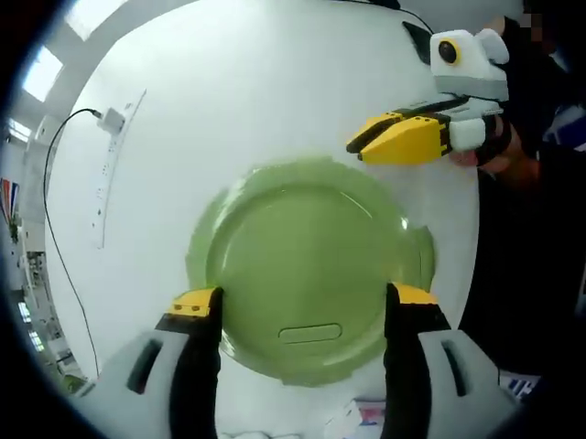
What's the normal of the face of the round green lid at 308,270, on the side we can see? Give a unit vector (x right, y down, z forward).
(0.00, -0.06, -1.00)

